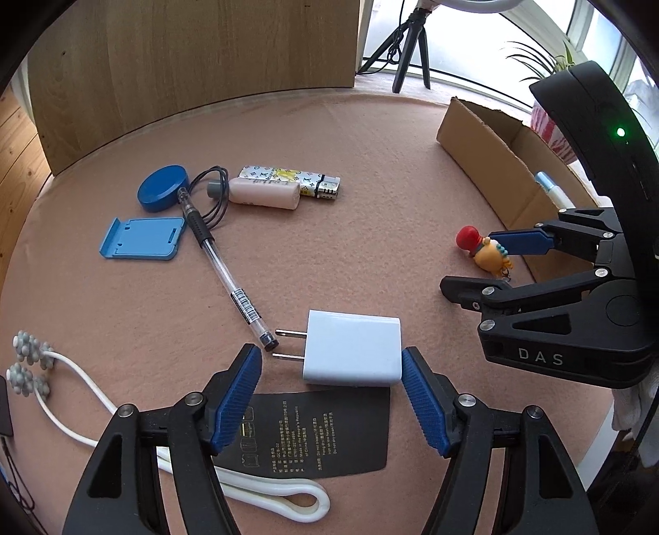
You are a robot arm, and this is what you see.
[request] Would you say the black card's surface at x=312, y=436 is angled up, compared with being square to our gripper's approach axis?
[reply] yes
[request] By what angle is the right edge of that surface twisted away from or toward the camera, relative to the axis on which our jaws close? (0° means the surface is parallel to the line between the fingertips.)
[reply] 5° away from the camera
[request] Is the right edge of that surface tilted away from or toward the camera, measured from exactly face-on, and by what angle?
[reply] 1° away from the camera
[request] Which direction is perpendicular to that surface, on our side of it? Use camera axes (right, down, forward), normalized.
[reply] (0.09, -0.48, -0.87)
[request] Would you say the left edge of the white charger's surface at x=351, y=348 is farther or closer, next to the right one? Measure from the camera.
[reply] closer
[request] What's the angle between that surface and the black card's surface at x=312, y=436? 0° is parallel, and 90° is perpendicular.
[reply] 3°
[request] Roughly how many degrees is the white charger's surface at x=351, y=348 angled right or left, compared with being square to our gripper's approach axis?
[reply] 6° right
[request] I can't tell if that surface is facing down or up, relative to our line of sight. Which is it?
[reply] up
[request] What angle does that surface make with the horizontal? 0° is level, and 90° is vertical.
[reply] 1°
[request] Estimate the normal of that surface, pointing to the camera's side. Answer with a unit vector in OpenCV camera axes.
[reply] (0.08, -0.53, -0.85)
